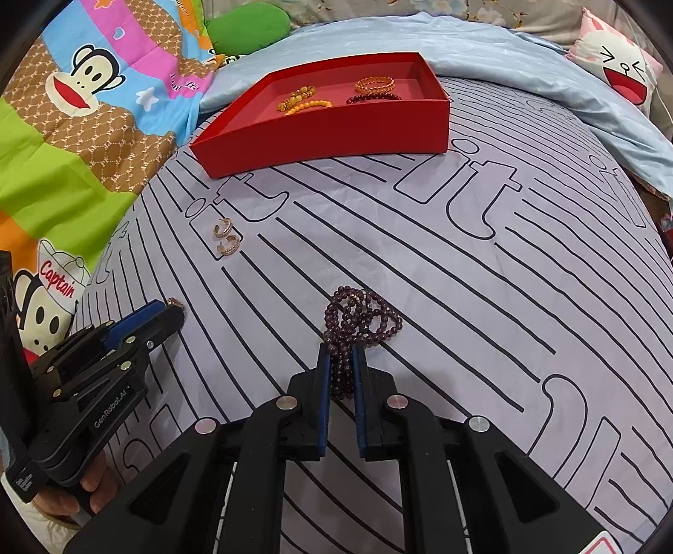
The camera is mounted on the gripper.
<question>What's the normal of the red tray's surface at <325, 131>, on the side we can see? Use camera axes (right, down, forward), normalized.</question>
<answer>x=-0.13, y=0.88, z=-0.46</answer>
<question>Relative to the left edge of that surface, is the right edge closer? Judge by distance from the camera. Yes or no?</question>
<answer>yes</answer>
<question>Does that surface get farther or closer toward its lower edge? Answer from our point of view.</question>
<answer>farther</answer>
